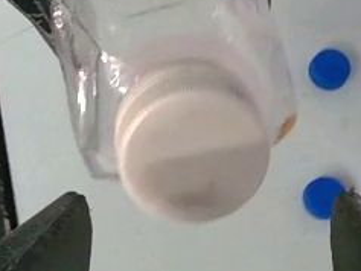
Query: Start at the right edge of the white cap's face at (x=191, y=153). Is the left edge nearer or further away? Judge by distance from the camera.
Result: Nearer.
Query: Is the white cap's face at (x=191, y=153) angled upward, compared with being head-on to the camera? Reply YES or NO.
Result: NO
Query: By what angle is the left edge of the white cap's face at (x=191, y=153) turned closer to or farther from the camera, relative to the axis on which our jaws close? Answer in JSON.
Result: {"direction": "closer", "degrees": 9}
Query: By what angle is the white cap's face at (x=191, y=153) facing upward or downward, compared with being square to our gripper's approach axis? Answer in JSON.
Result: {"direction": "up", "degrees": 26}
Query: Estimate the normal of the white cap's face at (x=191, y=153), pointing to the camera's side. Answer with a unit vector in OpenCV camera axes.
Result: (0.12, 0.43, -0.90)
